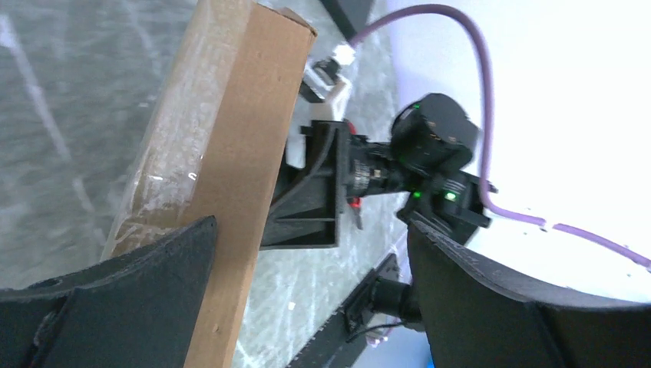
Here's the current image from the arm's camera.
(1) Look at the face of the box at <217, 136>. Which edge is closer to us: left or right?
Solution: Left
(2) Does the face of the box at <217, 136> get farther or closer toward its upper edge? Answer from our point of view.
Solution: Farther
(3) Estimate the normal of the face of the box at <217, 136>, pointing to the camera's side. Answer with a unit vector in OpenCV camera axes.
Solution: x=0.43, y=-0.15, z=-0.89
